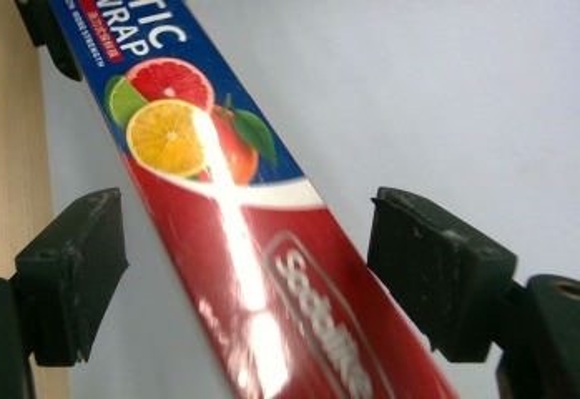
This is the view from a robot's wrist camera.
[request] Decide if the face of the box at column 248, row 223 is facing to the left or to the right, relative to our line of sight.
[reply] to the right
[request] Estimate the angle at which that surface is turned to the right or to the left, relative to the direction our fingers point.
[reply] to the right by 6 degrees
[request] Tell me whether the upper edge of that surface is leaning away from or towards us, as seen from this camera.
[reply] away from us
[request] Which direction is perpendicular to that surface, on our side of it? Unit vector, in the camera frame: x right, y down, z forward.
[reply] [0.25, -0.37, -0.89]
